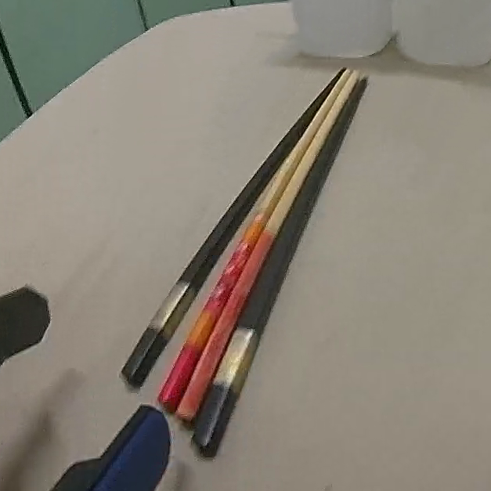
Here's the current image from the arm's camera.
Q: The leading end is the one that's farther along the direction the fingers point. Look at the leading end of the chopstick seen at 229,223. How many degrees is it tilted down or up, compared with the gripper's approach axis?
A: up by 33 deg
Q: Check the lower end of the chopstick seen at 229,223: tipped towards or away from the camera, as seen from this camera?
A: towards
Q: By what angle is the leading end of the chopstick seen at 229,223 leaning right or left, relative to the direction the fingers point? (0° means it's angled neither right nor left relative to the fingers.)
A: right by 18 deg
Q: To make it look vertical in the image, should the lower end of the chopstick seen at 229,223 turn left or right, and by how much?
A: turn it right by 35 deg
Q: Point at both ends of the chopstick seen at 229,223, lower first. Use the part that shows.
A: 127,384 and 345,70
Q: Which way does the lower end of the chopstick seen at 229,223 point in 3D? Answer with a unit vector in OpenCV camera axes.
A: x=-0.42, y=0.67, z=-0.61
